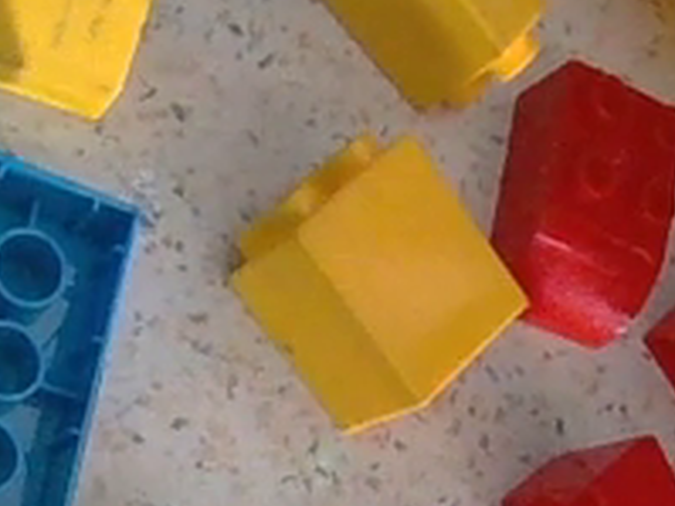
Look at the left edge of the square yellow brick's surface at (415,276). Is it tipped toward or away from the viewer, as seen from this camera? toward
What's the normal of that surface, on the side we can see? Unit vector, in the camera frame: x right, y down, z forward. x=0.43, y=-0.25, z=-0.87
